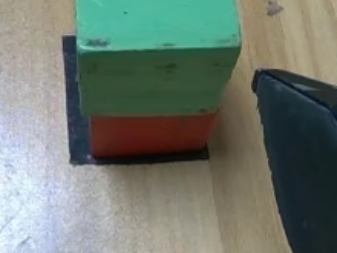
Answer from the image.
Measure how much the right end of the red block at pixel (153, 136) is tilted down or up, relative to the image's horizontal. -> 4° up.
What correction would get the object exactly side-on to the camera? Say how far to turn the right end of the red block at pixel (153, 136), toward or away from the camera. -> Turn it 7° toward the camera.
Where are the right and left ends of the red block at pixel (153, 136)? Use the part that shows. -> (218, 132) and (90, 140)
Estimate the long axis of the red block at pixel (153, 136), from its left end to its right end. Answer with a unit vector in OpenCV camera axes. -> [0.99, -0.07, 0.14]
